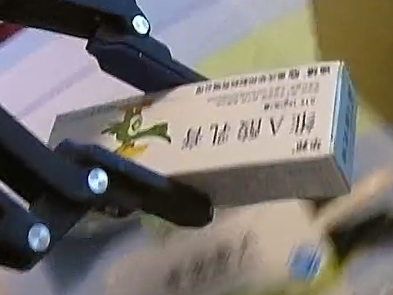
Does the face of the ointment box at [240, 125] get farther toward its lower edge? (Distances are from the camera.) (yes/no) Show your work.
Normal (right, down, forward): [-0.44, -0.54, -0.71]
Result: No.
